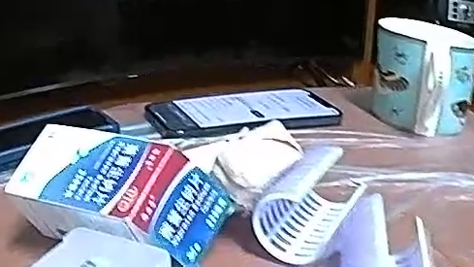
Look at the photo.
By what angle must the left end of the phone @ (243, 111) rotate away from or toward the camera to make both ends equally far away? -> turn it 20° away from the camera
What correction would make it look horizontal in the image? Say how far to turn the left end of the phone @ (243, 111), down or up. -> turn it 4° up
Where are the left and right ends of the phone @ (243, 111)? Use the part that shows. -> (146, 121) and (340, 107)
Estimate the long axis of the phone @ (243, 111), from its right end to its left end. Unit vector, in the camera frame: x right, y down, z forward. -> x=-0.94, y=0.10, z=-0.32
